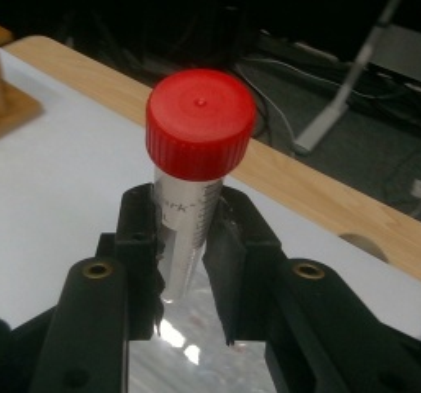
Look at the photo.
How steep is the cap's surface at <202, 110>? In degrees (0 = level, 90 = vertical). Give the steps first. Normal (right, down, forward): (0.09, -0.52, -0.85)
Up: (0.20, -0.65, -0.73)
Result: 12 deg
